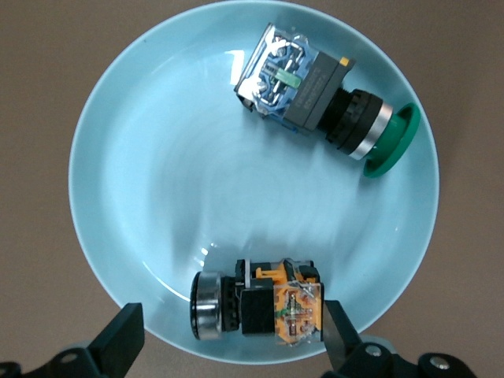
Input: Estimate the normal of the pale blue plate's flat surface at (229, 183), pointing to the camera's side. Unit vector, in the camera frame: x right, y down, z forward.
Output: [-0.04, 0.16, -0.99]
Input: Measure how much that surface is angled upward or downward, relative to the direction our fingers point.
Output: Downward by 5°.
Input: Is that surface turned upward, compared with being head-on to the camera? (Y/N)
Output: N
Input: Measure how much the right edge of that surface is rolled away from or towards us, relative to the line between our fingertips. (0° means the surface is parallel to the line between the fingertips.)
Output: Towards us by 2°.
